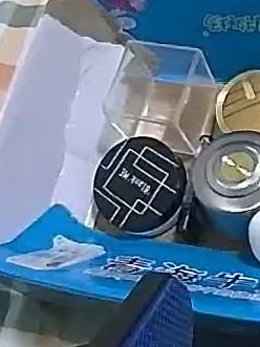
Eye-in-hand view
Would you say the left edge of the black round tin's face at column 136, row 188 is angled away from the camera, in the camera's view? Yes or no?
Yes
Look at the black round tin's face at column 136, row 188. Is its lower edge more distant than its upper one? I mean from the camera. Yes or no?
No
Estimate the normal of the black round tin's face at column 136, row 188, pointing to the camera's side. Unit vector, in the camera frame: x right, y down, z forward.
[-0.40, -0.35, -0.84]
